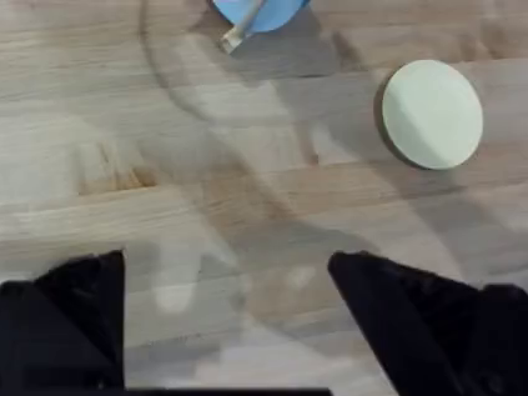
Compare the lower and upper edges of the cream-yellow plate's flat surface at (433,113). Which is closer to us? the lower edge
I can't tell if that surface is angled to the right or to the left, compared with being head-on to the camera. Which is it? right
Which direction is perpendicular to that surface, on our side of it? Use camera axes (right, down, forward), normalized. (0.42, -0.18, -0.89)
